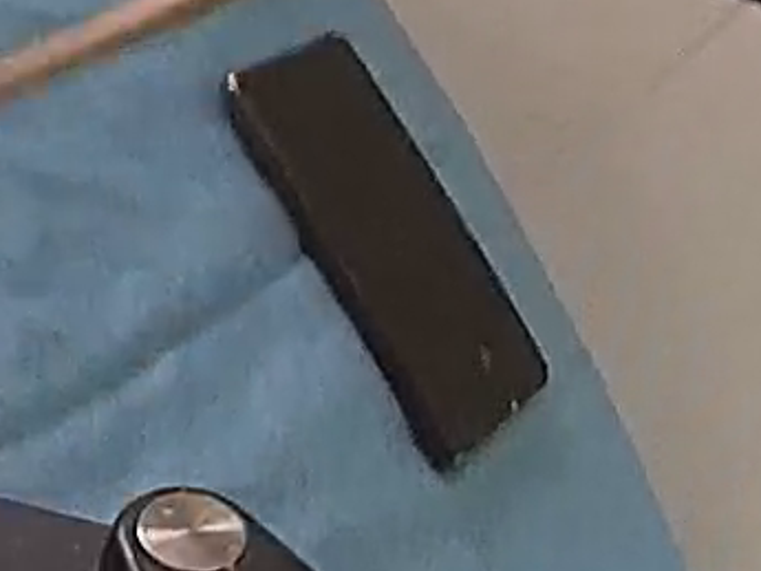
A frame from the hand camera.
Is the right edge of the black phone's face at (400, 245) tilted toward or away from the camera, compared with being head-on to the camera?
Away from the camera
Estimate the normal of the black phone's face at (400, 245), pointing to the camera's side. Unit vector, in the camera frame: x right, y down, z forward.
x=0.63, y=-0.44, z=-0.64
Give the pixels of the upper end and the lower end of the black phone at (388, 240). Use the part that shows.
(270, 45) and (494, 439)
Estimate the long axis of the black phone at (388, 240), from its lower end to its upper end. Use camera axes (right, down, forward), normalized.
x=-0.53, y=-0.85, z=0.06
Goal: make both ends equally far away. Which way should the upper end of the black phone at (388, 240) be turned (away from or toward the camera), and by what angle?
Turn it toward the camera by 5 degrees
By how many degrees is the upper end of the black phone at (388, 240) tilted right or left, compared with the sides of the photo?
Left by 30 degrees
